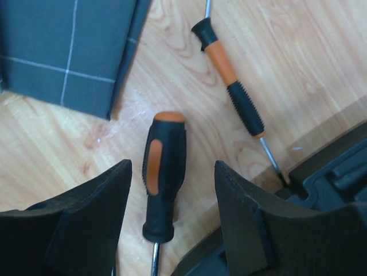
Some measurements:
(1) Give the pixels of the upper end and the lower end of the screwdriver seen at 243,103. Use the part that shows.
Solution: 199,21 and 286,185
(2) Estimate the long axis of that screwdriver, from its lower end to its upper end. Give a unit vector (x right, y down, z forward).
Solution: (-0.51, -0.83, -0.21)
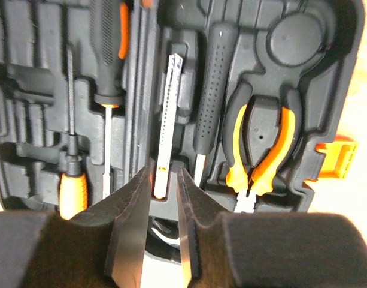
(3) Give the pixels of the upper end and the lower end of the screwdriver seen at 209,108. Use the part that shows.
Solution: 225,21 and 195,185
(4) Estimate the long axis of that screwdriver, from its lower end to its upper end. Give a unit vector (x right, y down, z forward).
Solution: (0.15, -0.93, -0.33)
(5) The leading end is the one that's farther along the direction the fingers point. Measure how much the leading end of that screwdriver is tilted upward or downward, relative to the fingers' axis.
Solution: up by 60°
